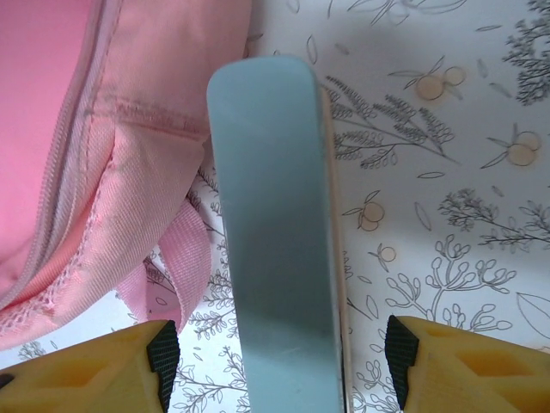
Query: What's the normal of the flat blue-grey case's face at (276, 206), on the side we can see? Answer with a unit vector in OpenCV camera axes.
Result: [-0.15, 0.15, -0.98]
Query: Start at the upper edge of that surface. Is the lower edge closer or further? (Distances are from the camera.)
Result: Further
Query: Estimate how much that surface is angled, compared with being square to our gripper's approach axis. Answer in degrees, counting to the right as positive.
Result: -9
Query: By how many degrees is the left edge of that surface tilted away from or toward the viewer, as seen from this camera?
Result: 8 degrees away
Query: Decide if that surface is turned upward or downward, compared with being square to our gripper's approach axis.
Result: Up
